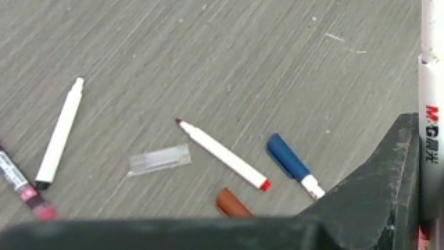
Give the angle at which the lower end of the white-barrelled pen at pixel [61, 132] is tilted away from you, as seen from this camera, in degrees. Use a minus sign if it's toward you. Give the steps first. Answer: Ends: lower [40, 189]; upper [81, 78]
Axis, upper to lower (right, down, forward): (-0.19, 0.94, -0.29)
Result: -13
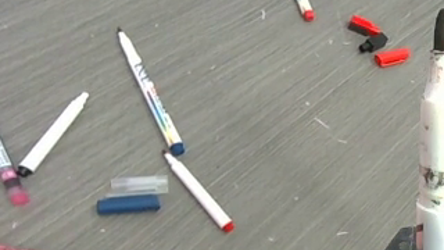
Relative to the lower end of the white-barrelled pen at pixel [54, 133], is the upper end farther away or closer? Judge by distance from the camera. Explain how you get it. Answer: Ends: upper [87, 93]; lower [20, 175]
Axis, lower to upper (right, down, forward): (0.40, -0.74, 0.54)
Result: Farther away
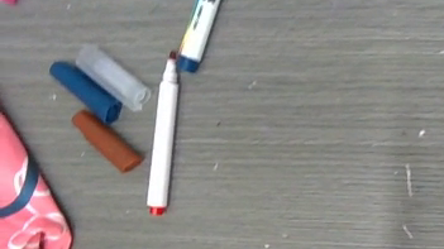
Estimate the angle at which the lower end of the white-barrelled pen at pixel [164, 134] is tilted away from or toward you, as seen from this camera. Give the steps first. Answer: Ends: lower [156, 214]; upper [172, 52]
Axis, upper to lower (right, down, forward): (-0.14, 0.99, -0.04)
Result: 0°
